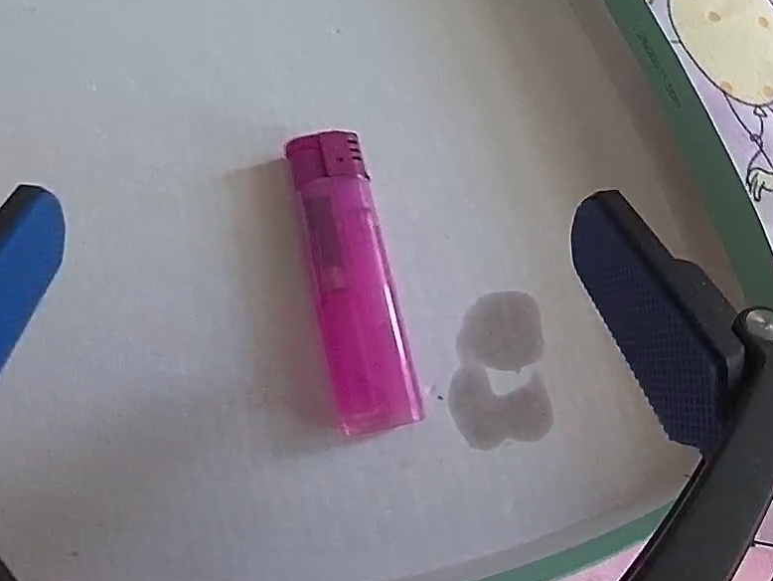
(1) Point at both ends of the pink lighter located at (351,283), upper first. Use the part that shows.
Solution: (325,130) and (377,434)
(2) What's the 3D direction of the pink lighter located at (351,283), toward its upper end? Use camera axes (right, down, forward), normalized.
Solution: x=-0.19, y=-0.97, z=0.15
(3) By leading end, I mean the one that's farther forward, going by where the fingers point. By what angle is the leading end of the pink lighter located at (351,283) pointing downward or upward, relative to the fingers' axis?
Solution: 39 degrees up
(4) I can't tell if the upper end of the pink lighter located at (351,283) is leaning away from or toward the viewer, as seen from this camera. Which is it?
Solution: away
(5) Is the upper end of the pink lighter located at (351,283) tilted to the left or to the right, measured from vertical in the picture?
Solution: left
